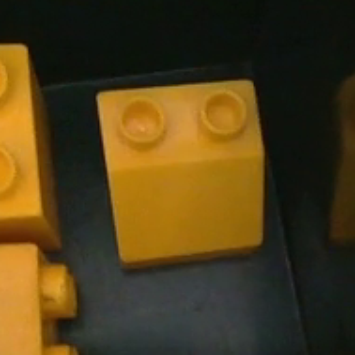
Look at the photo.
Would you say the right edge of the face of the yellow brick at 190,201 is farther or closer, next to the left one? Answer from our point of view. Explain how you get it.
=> Normal (right, down, forward): x=0.15, y=0.55, z=-0.82
Result: Farther.
